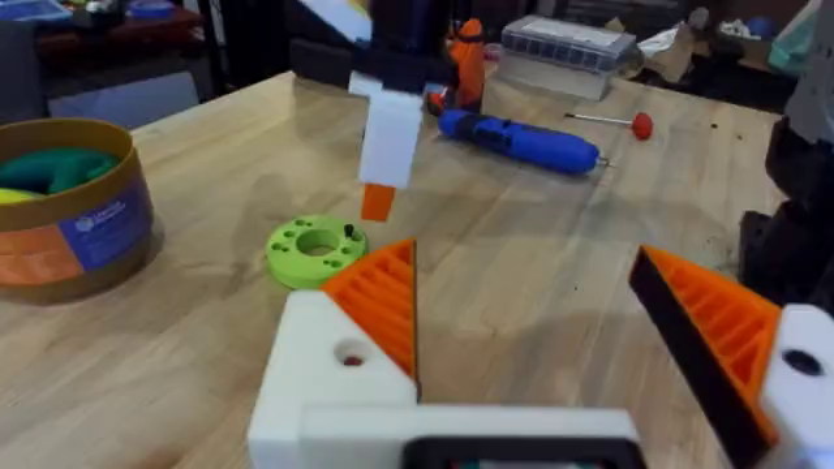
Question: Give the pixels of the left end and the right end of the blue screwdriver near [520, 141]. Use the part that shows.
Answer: [439, 119] and [606, 164]

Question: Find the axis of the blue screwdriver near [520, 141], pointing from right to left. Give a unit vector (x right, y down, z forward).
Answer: (-0.85, -0.33, 0.40)

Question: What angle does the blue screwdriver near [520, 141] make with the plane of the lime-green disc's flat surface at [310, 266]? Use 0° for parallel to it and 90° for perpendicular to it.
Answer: 1 degree

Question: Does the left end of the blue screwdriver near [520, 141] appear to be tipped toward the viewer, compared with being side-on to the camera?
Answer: no

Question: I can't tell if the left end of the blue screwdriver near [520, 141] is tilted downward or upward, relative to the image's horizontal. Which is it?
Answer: upward

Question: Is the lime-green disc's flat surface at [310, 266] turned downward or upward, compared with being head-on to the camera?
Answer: upward

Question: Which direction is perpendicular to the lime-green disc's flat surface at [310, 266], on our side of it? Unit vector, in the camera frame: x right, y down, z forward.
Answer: (0.05, -0.79, -0.62)

